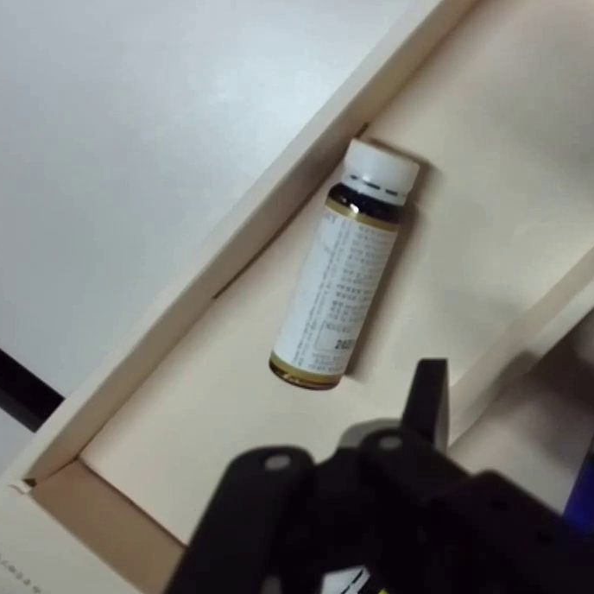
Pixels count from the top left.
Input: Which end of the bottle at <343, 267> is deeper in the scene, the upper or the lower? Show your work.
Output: Ends: lower <301, 386>; upper <385, 149>
Axis, upper to lower (right, down, forward): [-0.30, 0.91, 0.29]
Result: The lower end
